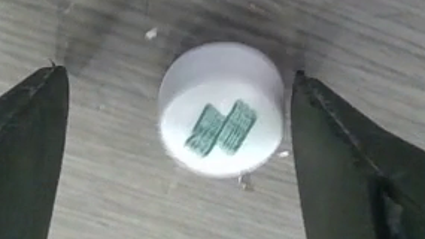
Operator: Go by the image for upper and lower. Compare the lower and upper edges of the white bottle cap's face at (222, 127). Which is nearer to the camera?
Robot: Upper.
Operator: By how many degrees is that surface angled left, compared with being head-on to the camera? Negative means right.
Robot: -4
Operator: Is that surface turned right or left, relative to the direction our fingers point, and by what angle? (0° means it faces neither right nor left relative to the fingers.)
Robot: 1° right.
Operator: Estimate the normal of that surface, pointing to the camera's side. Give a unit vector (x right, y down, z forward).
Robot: (0.05, 0.56, -0.83)
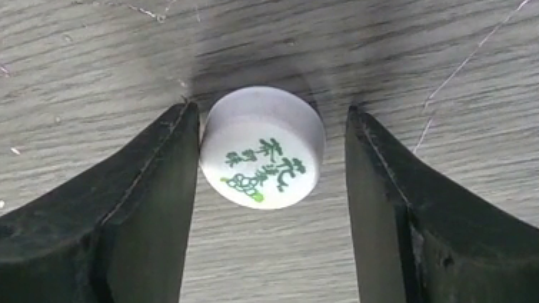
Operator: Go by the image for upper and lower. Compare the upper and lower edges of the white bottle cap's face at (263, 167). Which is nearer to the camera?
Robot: Upper.
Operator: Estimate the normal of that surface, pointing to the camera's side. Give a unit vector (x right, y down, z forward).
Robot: (-0.16, 0.62, -0.77)
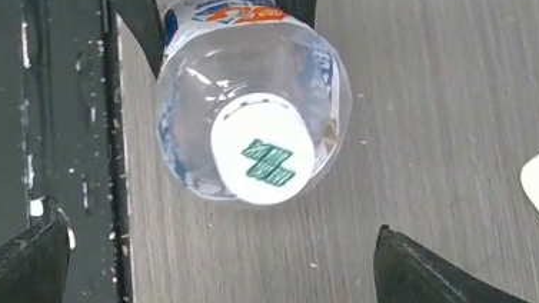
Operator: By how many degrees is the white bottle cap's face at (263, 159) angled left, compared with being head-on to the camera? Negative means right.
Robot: -8
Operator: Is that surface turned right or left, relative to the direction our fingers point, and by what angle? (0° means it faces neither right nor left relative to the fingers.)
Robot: 5° right.
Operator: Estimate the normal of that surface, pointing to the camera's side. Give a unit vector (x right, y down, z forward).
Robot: (0.14, 0.30, -0.94)
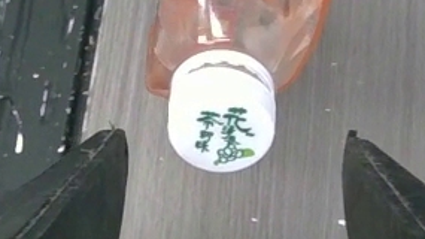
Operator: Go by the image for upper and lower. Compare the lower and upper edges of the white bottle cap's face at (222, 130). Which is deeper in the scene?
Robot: Lower.
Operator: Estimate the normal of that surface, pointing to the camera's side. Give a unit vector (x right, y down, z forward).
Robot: (0.01, 0.63, -0.77)
